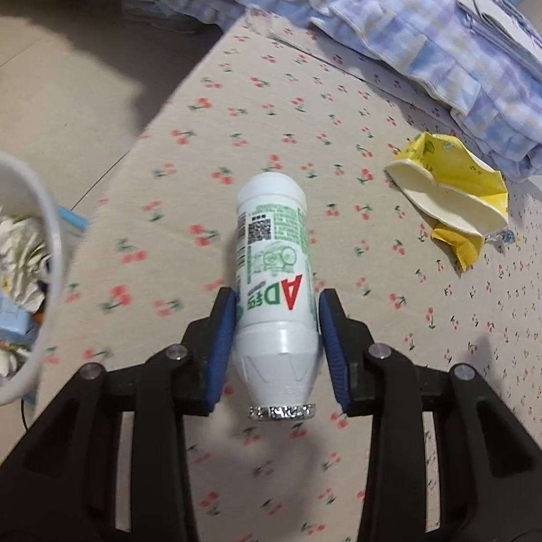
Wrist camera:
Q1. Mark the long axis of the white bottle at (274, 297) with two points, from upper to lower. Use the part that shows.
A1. (270, 172) and (280, 420)

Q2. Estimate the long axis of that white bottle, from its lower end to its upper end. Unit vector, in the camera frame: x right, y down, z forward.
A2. (-0.03, -0.90, 0.43)

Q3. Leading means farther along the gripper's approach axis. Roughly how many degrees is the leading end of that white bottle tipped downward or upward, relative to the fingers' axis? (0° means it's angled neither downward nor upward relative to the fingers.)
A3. upward by 40 degrees

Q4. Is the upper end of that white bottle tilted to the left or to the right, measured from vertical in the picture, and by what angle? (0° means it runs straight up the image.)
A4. to the left by 2 degrees

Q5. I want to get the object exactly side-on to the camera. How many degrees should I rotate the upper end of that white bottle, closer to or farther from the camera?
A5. turn it closer to the camera by 25 degrees

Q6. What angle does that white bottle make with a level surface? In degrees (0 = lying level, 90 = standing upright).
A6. 11 degrees

